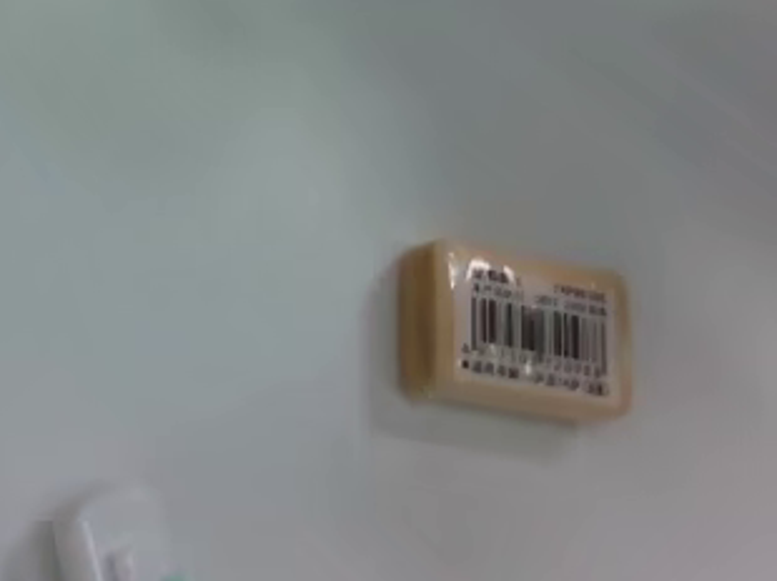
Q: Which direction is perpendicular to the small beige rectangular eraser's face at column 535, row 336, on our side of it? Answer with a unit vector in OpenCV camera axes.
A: [0.45, -0.17, -0.87]
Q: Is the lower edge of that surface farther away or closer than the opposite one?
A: Closer
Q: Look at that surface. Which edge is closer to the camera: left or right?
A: Left
